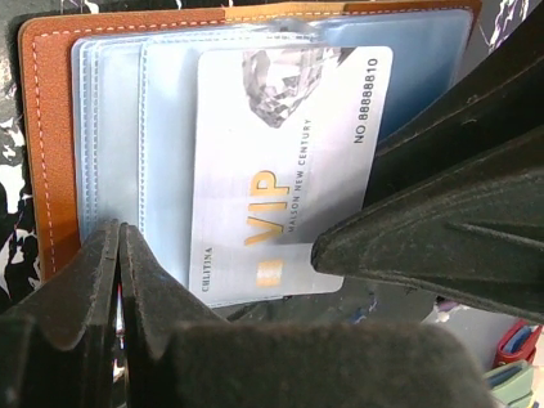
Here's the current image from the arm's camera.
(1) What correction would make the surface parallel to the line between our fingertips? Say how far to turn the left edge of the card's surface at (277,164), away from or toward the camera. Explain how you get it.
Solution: Normal (right, down, forward): x=0.35, y=0.52, z=-0.78
Line between the fingertips: x=0.96, y=0.00, z=0.29
Result: Turn it away from the camera by 7 degrees
